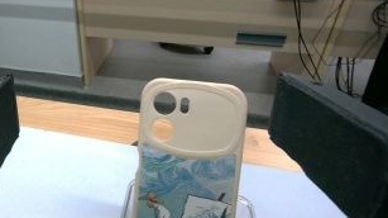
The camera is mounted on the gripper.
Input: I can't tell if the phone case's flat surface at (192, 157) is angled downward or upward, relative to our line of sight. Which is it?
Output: Down.
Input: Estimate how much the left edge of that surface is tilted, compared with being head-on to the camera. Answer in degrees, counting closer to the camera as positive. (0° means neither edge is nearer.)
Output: 2
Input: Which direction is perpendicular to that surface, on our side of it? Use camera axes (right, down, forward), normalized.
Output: x=0.04, y=0.18, z=-0.98
